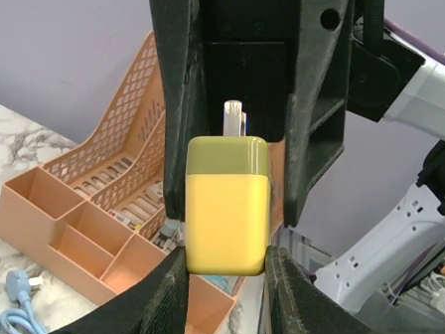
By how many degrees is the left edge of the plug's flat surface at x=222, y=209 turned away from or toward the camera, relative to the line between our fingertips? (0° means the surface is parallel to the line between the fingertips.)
4° away from the camera
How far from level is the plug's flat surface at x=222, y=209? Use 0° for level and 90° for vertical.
53°
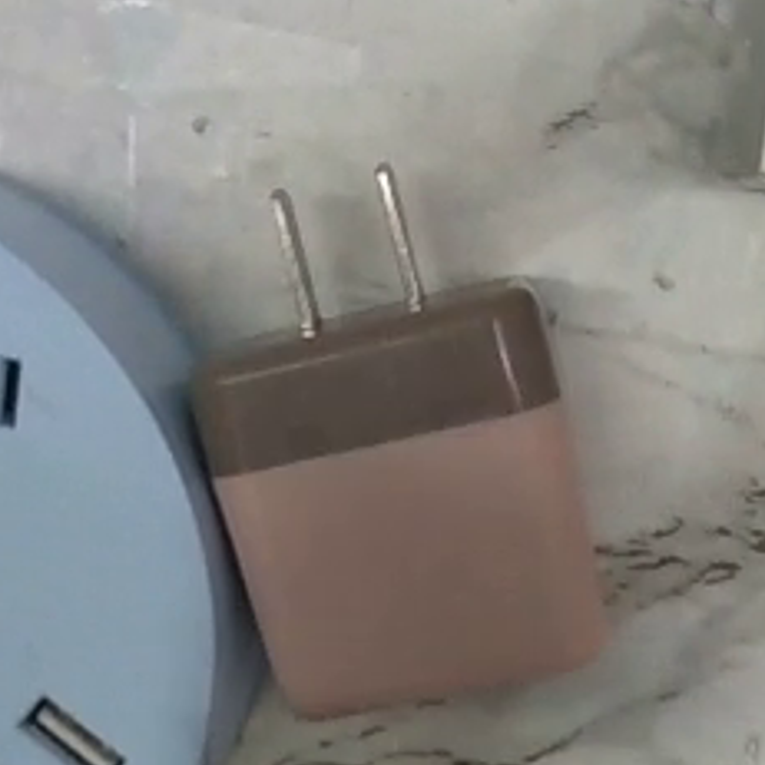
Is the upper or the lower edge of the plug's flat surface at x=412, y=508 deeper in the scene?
the lower edge
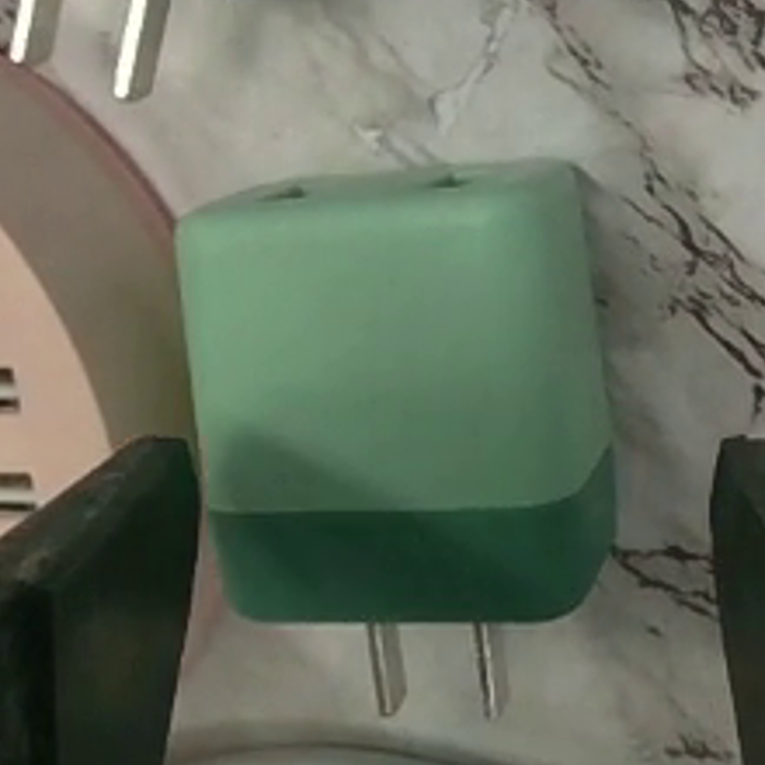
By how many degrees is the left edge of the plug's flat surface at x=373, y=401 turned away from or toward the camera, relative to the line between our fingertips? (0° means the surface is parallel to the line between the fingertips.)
14° away from the camera
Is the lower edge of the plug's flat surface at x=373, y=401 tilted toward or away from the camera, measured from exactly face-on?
away from the camera
